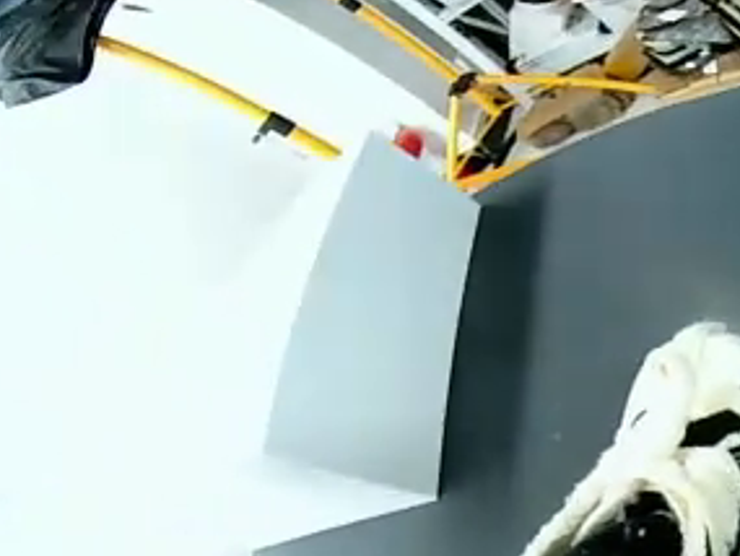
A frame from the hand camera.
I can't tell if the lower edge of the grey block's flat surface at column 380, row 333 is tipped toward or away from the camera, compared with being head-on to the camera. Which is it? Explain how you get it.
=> Normal (right, down, forward): (0.57, -0.39, -0.72)
Result: toward
